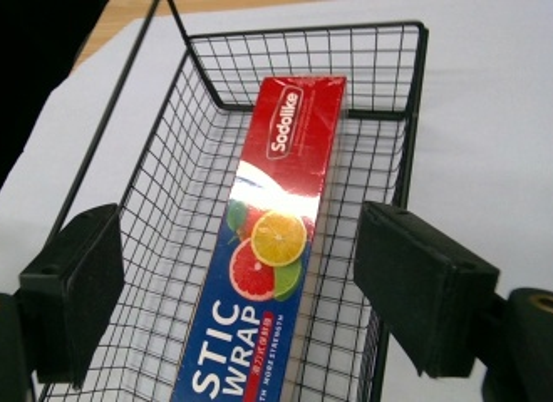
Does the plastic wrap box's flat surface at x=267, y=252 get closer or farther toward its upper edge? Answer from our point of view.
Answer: farther
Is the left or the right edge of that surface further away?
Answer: the left edge
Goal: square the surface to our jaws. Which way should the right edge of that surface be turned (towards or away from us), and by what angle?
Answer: turn it 21° away from us
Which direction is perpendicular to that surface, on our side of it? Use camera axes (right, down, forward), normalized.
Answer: x=-0.19, y=-0.40, z=-0.90
